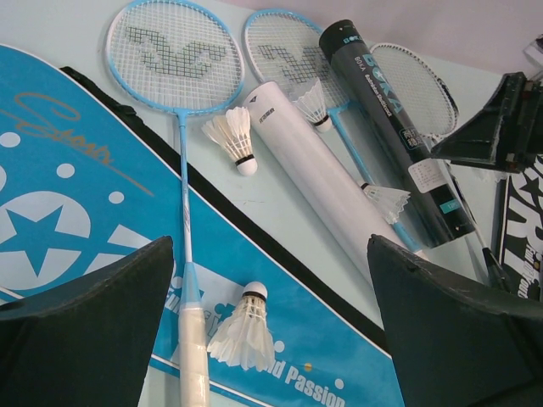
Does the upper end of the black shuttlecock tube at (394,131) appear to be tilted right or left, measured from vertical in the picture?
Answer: left
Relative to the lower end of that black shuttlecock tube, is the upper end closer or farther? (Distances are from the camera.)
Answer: farther
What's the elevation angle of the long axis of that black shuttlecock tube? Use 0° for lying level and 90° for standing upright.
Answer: 3 degrees
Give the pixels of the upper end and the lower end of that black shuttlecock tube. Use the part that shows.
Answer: (333,23) and (454,239)
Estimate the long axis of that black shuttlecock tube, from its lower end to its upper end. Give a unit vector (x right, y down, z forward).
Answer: (-0.37, -0.89, 0.26)
